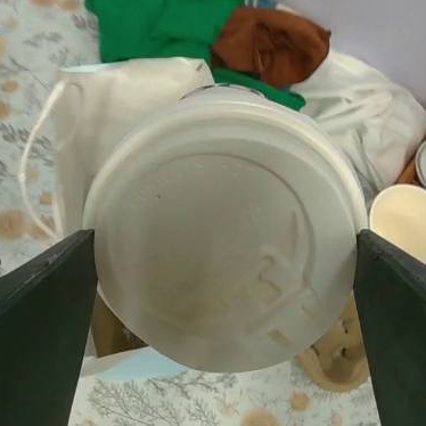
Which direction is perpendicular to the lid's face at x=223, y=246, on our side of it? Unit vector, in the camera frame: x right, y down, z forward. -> (-0.08, 0.34, -0.94)
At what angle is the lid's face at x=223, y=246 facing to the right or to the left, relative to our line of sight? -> 4 degrees left
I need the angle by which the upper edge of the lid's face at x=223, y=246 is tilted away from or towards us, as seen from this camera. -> 24 degrees towards
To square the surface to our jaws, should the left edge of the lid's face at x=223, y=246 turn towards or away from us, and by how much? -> turn it 3 degrees towards us
